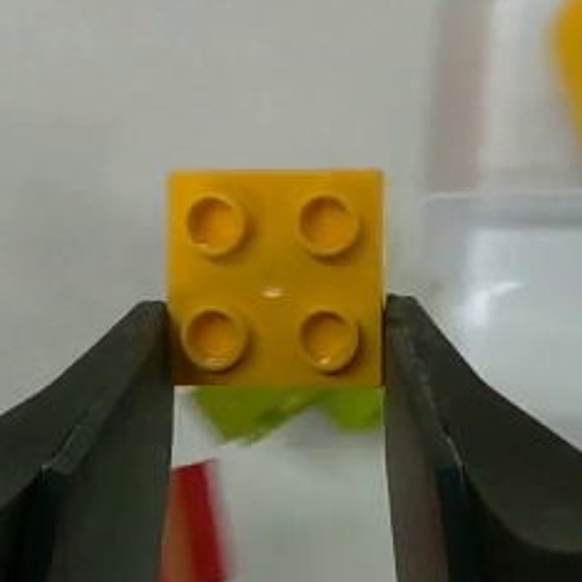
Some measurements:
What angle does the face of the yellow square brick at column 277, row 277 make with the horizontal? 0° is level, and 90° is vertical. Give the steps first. Normal (right, down, forward): [-0.02, 0.09, -1.00]
Up: [-0.65, -0.14, -0.75]
Result: 42°
